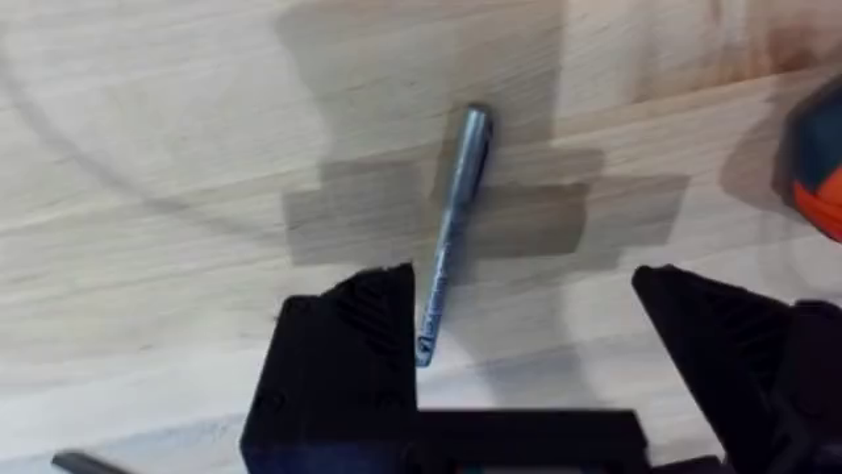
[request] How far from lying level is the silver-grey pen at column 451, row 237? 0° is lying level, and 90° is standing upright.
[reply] 1 degree
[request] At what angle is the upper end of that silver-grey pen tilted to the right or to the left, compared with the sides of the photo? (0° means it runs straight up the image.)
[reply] to the right by 14 degrees
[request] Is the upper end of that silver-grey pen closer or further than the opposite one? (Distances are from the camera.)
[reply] closer
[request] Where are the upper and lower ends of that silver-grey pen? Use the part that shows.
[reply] column 483, row 105 and column 419, row 366
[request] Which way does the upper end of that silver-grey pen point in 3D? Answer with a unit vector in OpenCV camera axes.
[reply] [0.17, -0.83, -0.52]
